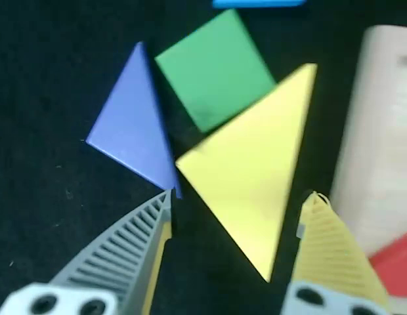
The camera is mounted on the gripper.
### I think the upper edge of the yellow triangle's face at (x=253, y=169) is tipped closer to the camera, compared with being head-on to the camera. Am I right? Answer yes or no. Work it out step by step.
Normal (right, down, forward): (0.04, 0.22, -0.97)
Result: yes

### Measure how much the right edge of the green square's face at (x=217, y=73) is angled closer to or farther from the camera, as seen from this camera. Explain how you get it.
Normal (right, down, forward): (0.04, 0.22, -0.98)
Result: 5 deg farther

